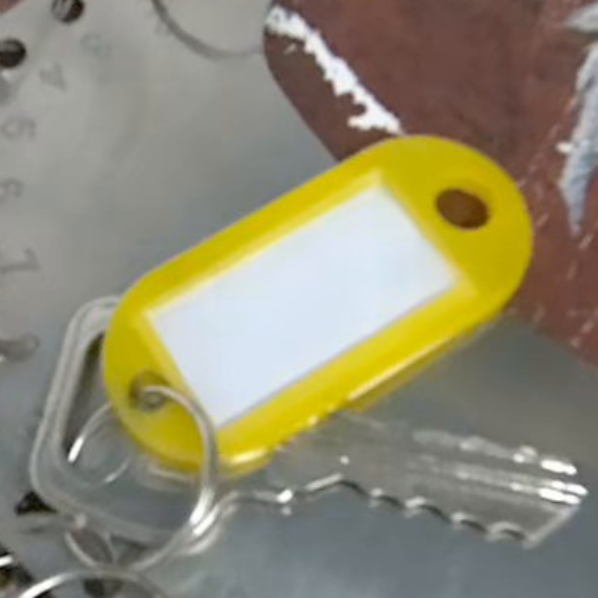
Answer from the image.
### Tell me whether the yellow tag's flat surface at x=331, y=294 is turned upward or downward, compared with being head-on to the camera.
Up

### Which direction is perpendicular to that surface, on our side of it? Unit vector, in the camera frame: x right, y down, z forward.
[0.08, -0.48, -0.87]

